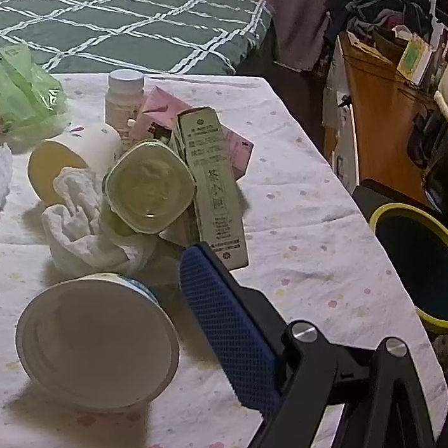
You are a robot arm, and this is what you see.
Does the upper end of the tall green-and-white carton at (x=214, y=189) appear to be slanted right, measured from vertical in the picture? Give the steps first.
Ends: upper (x=190, y=108); lower (x=231, y=270)
Result: No
